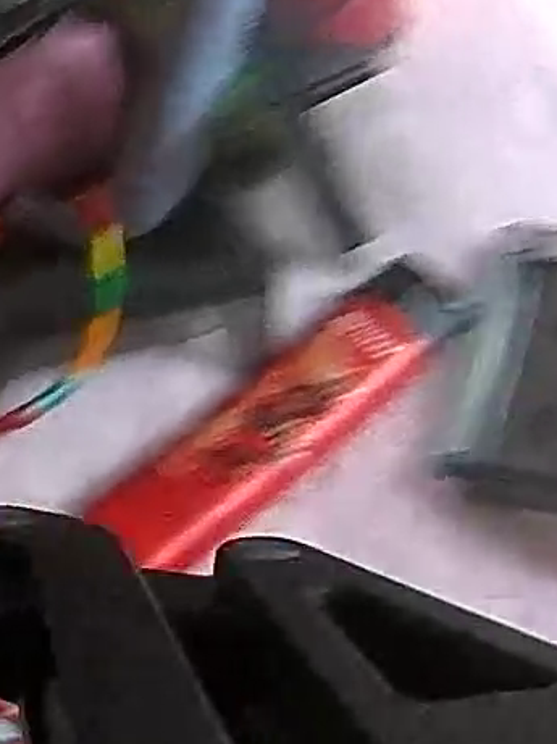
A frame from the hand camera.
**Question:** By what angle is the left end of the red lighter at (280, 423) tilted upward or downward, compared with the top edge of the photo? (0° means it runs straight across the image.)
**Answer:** Down by 40°

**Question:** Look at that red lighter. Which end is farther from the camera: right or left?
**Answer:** Right

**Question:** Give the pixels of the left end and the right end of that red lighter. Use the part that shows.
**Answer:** (116, 554) and (438, 285)

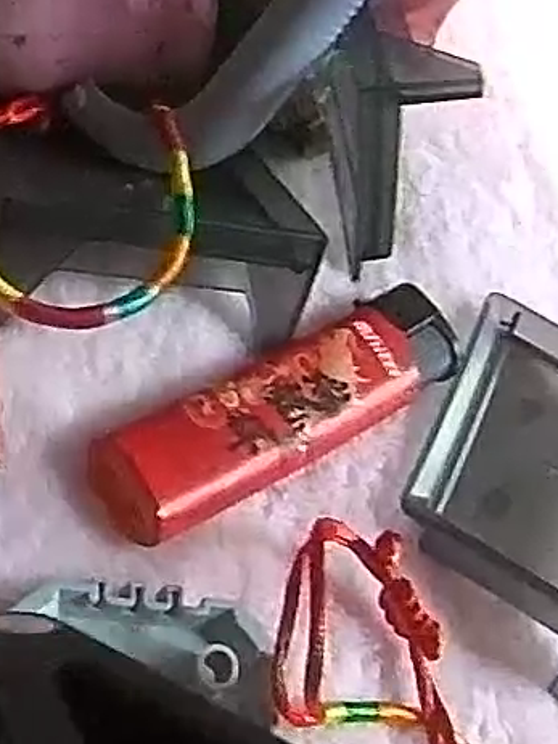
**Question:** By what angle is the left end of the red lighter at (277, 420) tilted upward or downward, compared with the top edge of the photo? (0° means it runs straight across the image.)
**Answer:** Down by 31°

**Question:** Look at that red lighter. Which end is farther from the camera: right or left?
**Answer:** Right

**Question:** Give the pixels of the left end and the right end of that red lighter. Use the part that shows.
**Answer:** (103, 516) and (444, 315)

